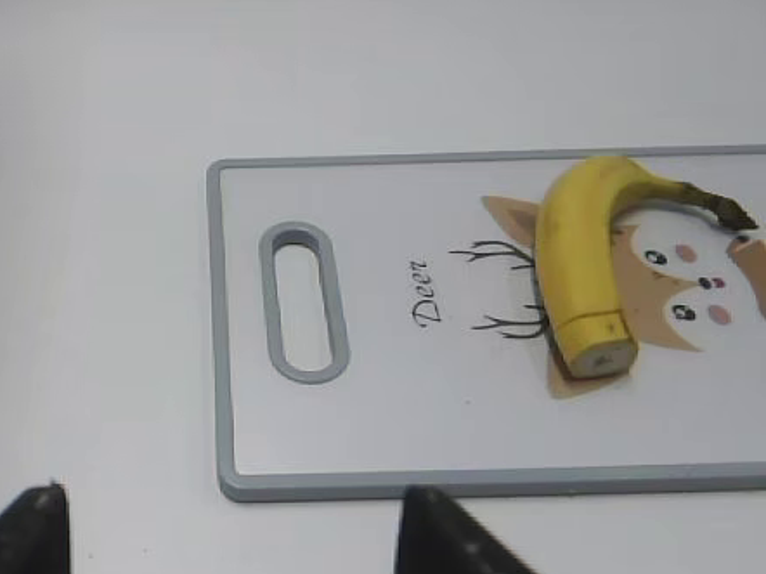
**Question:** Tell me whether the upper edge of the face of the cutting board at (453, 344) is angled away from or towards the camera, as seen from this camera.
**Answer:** away

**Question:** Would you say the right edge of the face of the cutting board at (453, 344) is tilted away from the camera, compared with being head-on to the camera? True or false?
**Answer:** true

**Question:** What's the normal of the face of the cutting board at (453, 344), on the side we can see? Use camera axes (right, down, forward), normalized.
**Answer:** [0.13, -0.67, -0.73]

